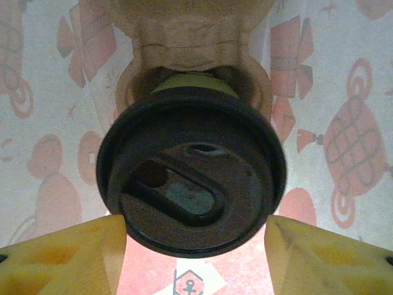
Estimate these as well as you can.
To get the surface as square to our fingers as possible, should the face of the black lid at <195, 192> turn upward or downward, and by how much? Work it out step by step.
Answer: Normal (right, down, forward): (-0.07, 0.55, -0.83)
Fingers: (0.00, -0.49, 0.87)
Result: turn it 4° upward
